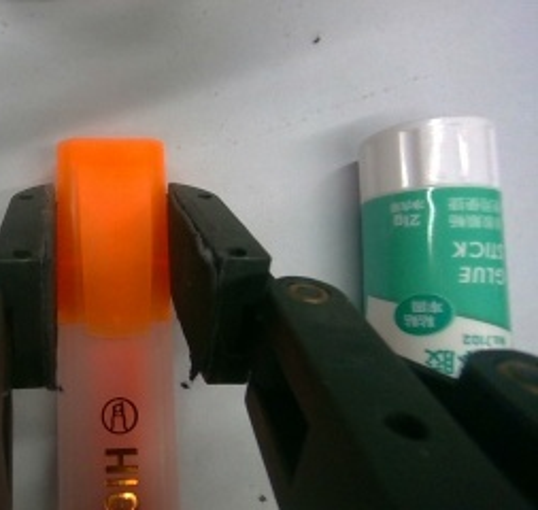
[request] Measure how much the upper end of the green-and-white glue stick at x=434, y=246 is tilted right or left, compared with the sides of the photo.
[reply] 2° left
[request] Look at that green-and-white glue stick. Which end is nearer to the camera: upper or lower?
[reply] lower
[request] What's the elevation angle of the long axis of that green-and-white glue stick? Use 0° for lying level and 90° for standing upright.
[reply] 1°
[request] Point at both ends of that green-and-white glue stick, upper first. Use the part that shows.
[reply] x=428, y=118 and x=439, y=374
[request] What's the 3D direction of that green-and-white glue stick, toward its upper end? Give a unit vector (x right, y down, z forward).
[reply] [0.00, -0.99, 0.13]
